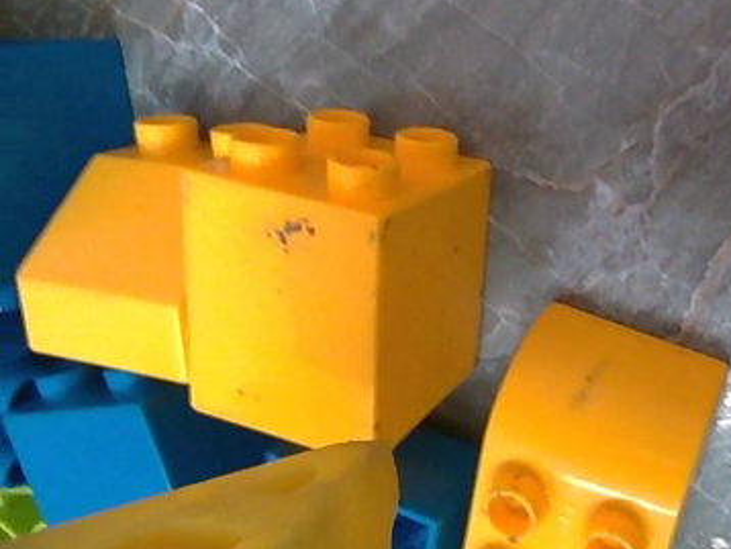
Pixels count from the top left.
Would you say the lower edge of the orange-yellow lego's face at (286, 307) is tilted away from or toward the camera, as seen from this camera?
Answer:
away from the camera
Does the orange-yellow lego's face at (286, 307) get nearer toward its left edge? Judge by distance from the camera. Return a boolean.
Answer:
false
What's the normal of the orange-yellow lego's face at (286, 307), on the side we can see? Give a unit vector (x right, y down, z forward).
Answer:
[-0.55, 0.34, -0.76]
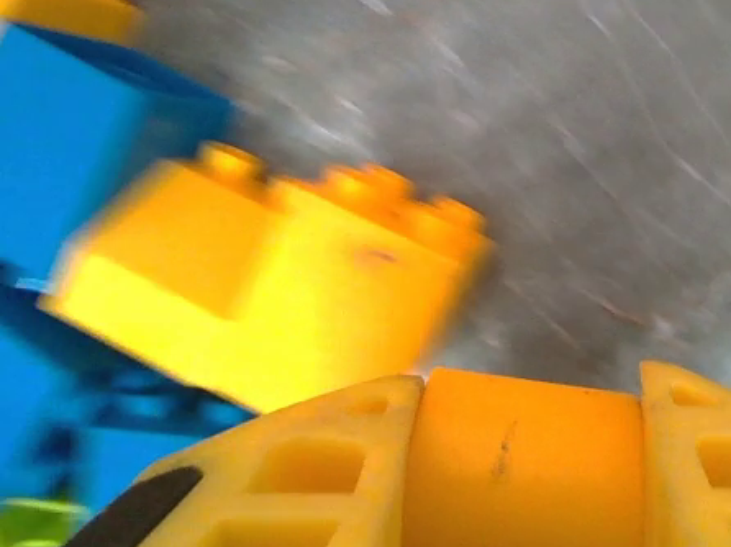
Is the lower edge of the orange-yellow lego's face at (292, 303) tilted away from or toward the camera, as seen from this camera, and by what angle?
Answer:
away from the camera by 13 degrees
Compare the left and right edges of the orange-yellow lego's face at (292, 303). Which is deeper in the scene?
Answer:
the left edge
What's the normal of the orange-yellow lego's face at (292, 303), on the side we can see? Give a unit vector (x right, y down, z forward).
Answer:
[-0.34, 0.17, -0.93]
